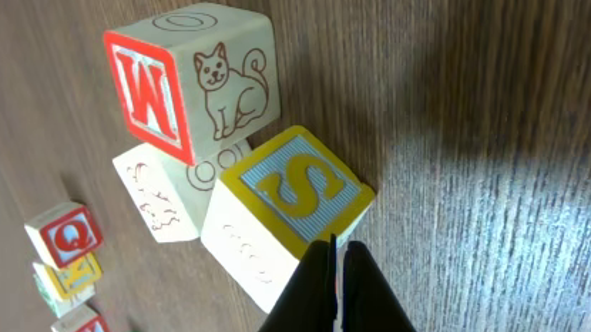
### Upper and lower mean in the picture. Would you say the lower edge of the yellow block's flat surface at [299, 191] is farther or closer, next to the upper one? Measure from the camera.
closer

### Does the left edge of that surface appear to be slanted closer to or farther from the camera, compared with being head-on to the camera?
closer

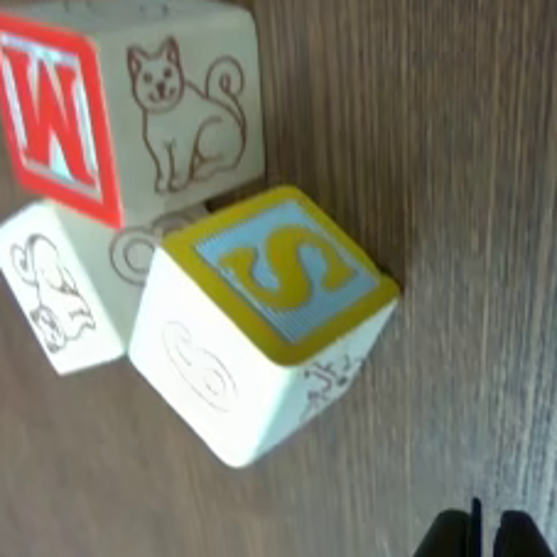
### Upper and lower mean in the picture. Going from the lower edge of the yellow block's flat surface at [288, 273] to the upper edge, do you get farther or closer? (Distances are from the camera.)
farther

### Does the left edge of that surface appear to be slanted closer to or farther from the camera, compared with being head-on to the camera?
closer

